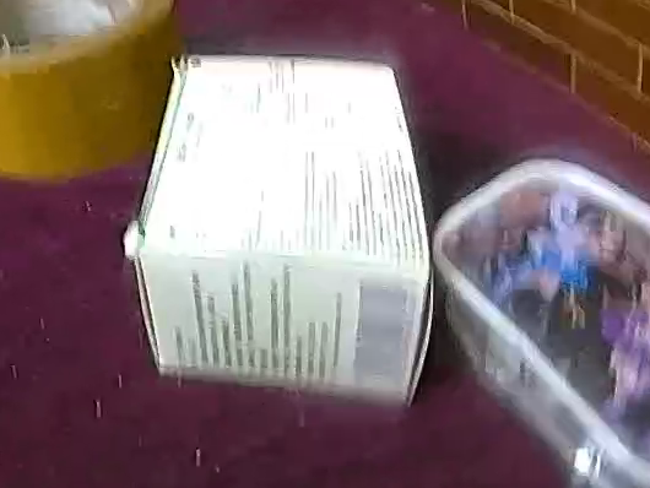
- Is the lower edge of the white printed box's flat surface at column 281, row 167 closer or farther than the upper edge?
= Closer.
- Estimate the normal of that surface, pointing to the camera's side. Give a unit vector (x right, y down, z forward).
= x=0.03, y=-0.78, z=-0.63
